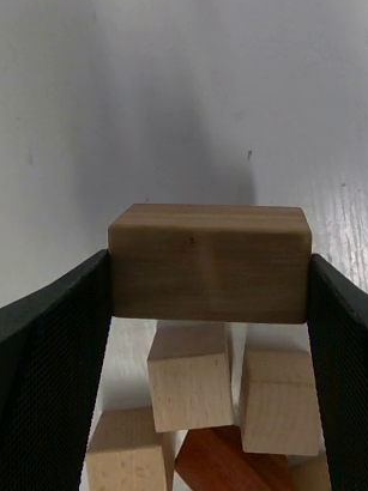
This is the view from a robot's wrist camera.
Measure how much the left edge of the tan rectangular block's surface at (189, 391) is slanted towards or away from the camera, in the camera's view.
away by 3 degrees
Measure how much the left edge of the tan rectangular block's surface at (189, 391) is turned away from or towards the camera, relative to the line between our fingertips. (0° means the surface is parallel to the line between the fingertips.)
towards by 2 degrees
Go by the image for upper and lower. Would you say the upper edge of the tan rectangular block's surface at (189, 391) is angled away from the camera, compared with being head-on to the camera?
no
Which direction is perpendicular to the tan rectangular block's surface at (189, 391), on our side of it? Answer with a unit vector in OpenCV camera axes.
[-0.07, 0.18, -0.98]
